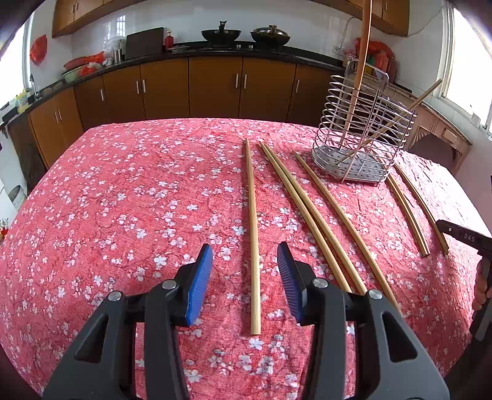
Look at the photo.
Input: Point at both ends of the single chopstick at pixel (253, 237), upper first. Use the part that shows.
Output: (248, 138) and (257, 334)
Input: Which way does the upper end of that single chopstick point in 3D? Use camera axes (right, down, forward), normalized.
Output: x=-0.02, y=-0.71, z=0.71
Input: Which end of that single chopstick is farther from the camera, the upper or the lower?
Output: Upper.
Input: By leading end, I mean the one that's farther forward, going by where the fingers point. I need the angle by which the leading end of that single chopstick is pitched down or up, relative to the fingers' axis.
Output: Up by 30°.
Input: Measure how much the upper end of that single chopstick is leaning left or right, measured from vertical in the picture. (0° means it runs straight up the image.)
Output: Left by 3°.
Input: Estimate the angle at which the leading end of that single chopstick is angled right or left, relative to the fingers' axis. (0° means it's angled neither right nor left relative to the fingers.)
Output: Left by 1°.
